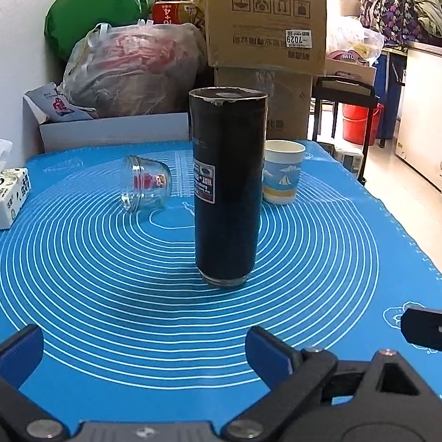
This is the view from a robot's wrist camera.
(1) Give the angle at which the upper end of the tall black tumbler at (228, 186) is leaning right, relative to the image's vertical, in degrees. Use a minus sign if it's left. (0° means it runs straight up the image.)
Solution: 0
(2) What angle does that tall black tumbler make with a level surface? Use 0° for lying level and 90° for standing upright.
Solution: 88 deg
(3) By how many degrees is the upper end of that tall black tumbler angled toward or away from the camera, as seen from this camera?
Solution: 26 deg toward the camera
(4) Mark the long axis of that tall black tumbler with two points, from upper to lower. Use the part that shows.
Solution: (225, 86) and (226, 286)
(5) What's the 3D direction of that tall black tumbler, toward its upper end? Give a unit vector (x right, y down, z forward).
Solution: [0.00, -0.87, -0.49]
